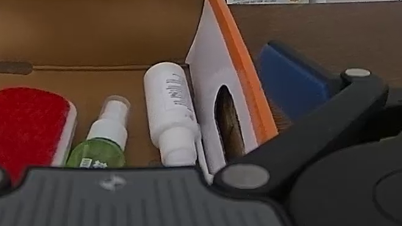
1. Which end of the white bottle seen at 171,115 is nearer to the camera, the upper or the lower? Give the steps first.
Ends: upper 161,63; lower 180,167
Axis, lower to upper (right, down, forward): [-0.19, -0.76, 0.61]
Result: Lower.
